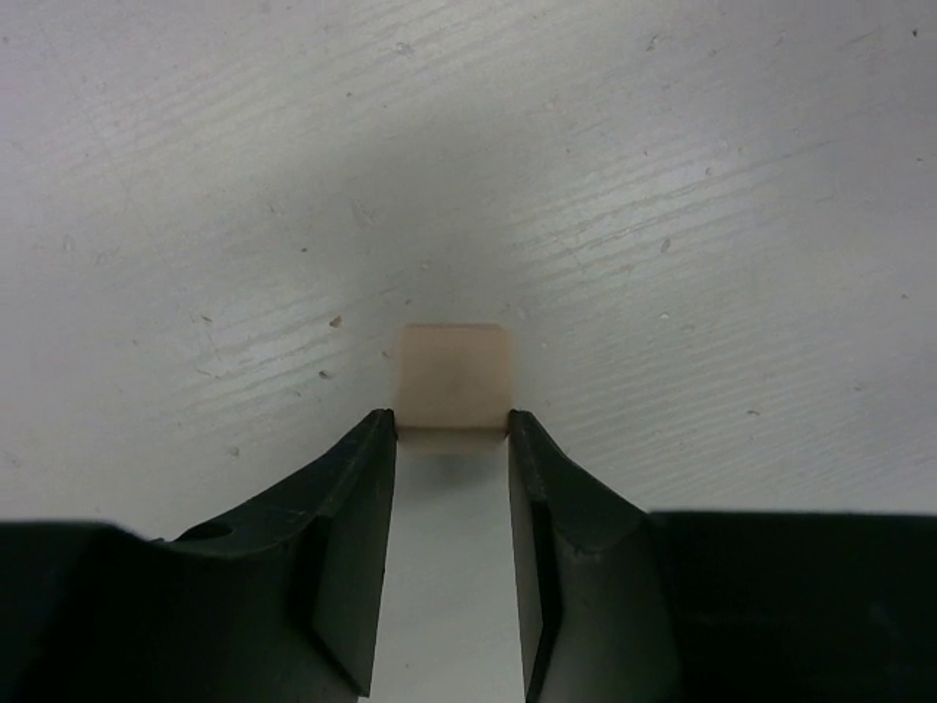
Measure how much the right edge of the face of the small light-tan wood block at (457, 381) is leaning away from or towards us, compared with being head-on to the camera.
2 degrees away.
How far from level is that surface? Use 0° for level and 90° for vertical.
21 degrees.
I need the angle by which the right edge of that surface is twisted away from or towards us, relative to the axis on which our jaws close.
3 degrees away.
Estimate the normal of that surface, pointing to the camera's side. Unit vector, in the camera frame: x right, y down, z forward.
[0.05, -0.03, -1.00]
